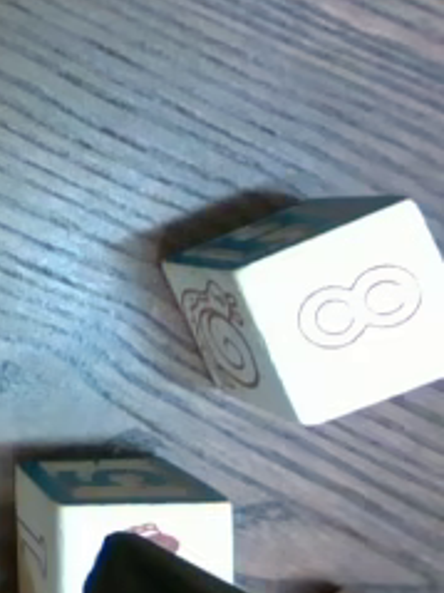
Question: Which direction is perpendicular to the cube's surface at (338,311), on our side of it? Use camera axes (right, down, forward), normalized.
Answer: x=0.38, y=0.08, z=-0.92

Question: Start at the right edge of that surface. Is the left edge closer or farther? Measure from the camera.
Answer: Closer

